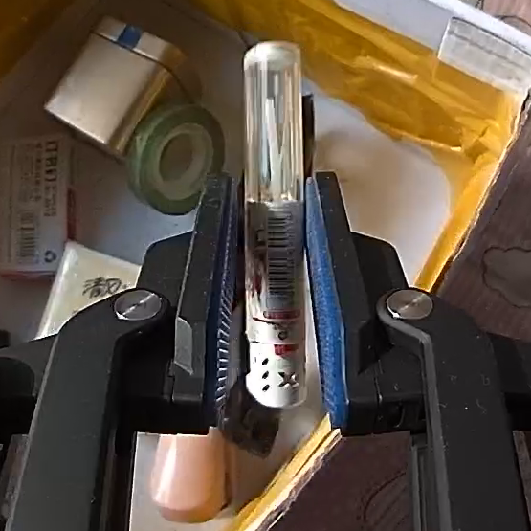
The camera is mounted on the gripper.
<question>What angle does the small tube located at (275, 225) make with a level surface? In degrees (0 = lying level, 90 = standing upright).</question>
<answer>11 degrees</answer>
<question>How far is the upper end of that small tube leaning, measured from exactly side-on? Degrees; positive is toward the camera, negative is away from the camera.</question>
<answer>1</answer>
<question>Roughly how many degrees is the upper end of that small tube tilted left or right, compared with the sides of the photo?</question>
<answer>0 degrees</answer>
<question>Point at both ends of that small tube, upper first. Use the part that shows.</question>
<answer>(273, 41) and (275, 408)</answer>
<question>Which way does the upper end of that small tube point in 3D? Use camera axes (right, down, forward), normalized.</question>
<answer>x=-0.01, y=-1.00, z=-0.08</answer>
